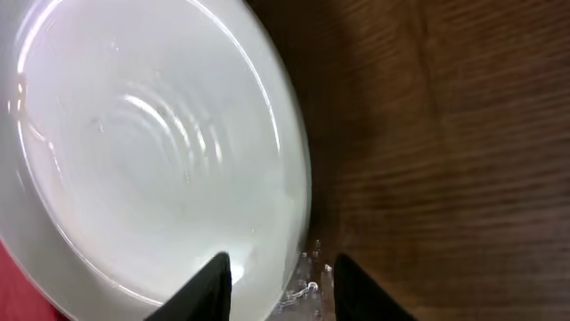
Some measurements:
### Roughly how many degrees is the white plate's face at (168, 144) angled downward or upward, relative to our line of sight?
down by 12°

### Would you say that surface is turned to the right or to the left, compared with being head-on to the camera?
left

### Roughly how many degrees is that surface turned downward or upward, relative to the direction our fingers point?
up by 12°

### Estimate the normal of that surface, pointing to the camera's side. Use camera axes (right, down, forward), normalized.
(-0.32, 0.20, -0.93)

